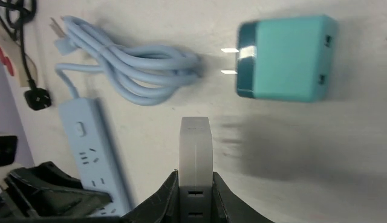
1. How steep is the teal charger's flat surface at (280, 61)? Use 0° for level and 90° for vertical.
3 deg
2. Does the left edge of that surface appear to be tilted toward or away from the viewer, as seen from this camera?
Away
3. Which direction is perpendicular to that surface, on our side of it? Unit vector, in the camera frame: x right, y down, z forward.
[-0.64, 0.14, -0.76]
